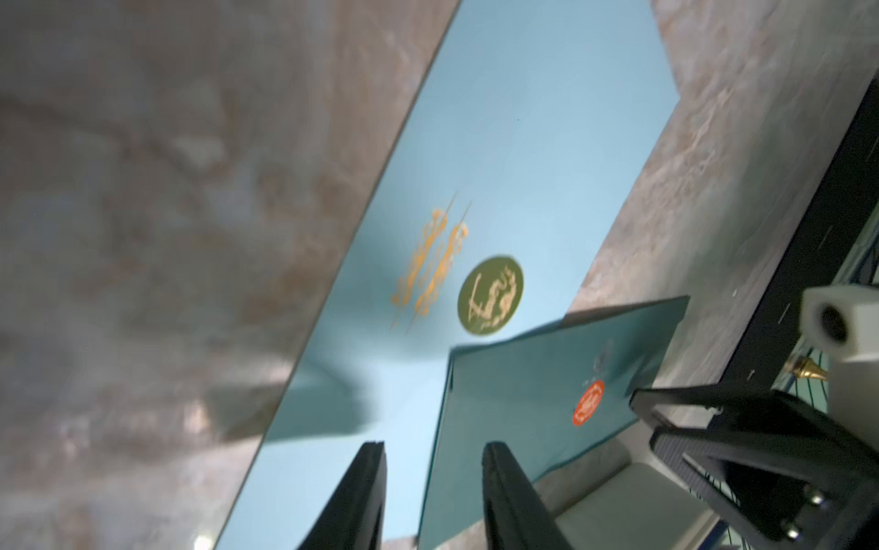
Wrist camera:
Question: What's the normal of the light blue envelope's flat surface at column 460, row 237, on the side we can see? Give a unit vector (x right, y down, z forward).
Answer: (0.52, 0.35, -0.78)

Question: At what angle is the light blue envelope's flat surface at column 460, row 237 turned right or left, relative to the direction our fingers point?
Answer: Right by 30 degrees.

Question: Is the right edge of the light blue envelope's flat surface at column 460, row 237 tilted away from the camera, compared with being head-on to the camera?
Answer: Yes.

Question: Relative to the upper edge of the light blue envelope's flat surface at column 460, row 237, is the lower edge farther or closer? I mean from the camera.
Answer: Farther.

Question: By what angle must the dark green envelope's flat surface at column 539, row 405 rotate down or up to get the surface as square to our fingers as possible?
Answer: Turn it down by 2 degrees.

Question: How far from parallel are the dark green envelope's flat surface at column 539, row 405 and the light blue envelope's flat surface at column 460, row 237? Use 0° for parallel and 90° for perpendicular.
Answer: 0 degrees.

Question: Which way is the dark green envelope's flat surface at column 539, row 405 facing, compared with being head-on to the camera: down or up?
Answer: Down.

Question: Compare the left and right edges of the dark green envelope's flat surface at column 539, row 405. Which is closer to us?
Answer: The left edge.

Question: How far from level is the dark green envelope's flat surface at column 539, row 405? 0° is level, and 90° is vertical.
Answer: 0 degrees.

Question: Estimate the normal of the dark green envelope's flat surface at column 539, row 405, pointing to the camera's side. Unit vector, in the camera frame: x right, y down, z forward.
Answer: (0.52, 0.35, -0.78)

